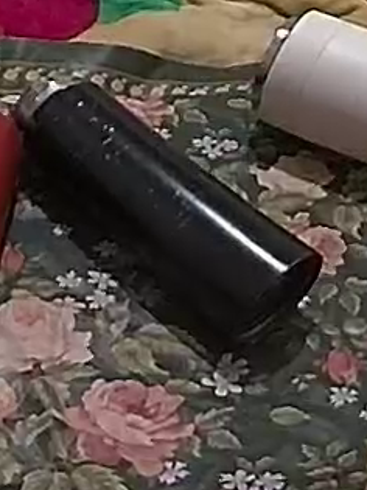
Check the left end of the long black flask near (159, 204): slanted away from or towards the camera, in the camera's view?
away
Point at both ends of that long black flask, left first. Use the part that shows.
(37, 86) and (285, 314)
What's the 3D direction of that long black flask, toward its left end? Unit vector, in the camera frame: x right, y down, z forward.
[-0.65, -0.66, 0.38]
